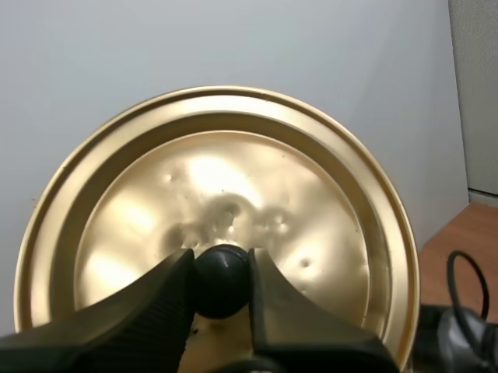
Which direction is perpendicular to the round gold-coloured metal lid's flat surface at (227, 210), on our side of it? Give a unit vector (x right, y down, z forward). (0.01, -0.15, -0.99)
